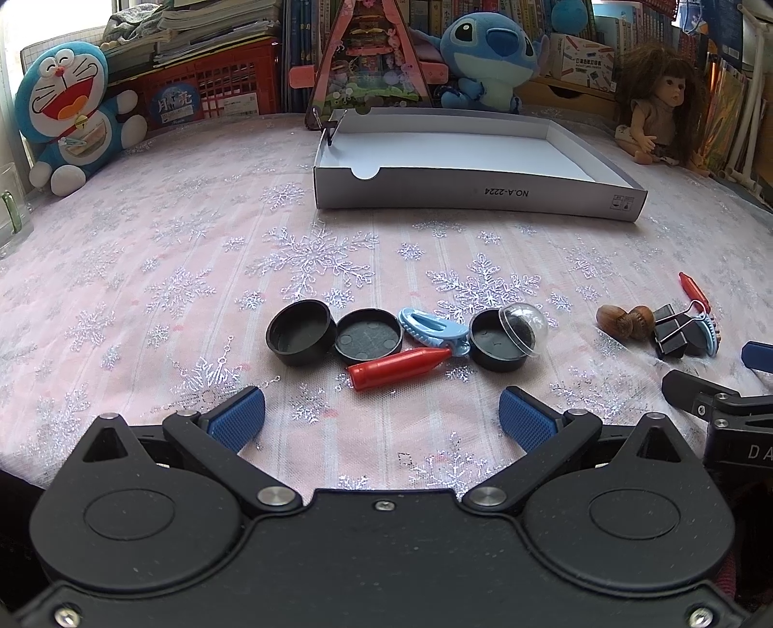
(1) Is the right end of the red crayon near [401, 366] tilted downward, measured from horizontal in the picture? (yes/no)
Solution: no
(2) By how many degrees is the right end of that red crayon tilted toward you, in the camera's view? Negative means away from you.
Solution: -12
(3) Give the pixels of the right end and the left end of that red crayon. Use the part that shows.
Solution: [451, 351] and [350, 381]
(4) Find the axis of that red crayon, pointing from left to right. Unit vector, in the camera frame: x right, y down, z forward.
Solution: [0.95, -0.25, 0.20]
